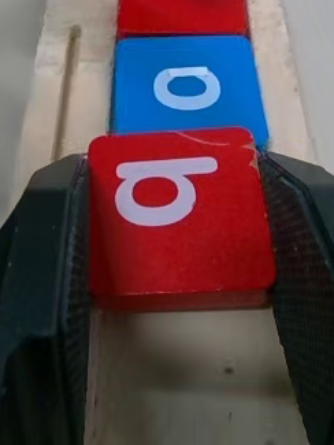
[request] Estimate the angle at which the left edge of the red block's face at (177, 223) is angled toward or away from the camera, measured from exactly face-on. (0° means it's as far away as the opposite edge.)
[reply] 3 degrees toward
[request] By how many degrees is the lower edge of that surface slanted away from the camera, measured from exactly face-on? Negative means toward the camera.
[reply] -26
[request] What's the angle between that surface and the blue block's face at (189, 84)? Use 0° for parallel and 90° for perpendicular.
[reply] 1 degree
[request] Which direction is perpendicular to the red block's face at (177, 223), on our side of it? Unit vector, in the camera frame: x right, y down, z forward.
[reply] [0.03, -0.44, -0.90]
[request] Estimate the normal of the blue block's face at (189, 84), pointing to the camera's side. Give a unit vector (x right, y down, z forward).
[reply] [0.05, -0.44, -0.89]
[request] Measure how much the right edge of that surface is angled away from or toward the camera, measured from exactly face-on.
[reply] 6 degrees away
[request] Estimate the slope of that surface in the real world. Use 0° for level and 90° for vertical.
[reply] 1 degree
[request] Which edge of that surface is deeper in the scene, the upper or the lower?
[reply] upper
